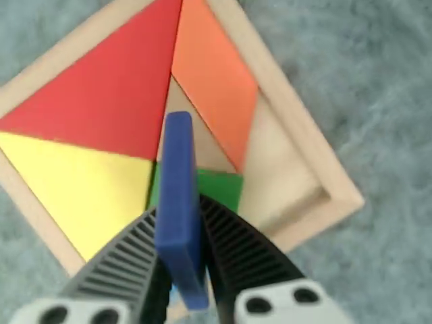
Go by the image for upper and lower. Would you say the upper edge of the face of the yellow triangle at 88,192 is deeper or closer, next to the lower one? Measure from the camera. Closer
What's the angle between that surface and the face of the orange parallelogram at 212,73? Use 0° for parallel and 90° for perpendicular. 3°
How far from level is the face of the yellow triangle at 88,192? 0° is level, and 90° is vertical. 2°
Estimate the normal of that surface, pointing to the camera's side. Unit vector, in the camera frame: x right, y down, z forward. x=-0.05, y=0.20, z=-0.98
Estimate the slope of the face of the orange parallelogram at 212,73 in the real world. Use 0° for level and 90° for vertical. 1°
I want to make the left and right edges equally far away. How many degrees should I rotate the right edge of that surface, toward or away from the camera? Turn it away from the camera by 1°
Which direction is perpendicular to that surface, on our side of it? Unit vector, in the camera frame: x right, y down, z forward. x=0.00, y=0.17, z=-0.98
